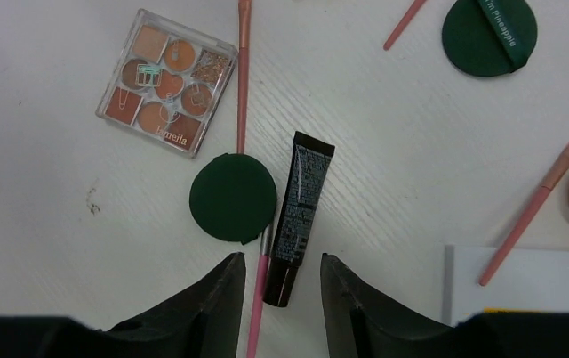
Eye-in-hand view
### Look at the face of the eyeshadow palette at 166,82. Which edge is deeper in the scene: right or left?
The left edge.

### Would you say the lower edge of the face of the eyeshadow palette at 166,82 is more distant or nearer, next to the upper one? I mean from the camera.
Nearer.

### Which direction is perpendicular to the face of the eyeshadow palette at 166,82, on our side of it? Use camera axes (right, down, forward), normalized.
(-0.07, -0.12, -0.99)

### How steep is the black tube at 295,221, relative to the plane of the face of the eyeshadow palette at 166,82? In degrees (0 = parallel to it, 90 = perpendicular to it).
1°.

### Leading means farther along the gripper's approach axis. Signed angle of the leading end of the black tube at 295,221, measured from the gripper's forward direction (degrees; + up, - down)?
42

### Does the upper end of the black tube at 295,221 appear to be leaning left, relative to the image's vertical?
Nope.

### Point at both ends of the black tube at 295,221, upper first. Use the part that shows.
318,136 and 273,306

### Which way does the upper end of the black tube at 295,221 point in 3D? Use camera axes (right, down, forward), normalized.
(0.25, -0.96, 0.08)

